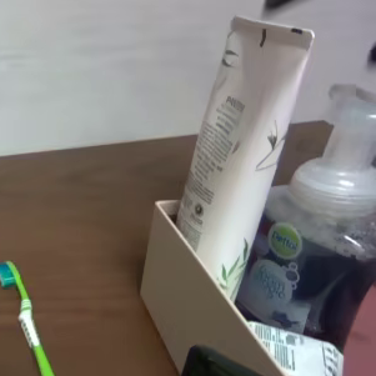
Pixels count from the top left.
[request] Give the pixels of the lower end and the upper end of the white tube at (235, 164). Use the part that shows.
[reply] (206, 294) and (267, 16)
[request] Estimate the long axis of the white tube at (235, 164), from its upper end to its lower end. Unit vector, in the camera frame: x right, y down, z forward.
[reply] x=-0.14, y=0.96, z=0.24
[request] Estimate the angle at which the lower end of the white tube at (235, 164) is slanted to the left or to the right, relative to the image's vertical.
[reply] 12 degrees to the left
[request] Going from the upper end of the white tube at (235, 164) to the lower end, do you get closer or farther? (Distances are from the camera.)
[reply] farther
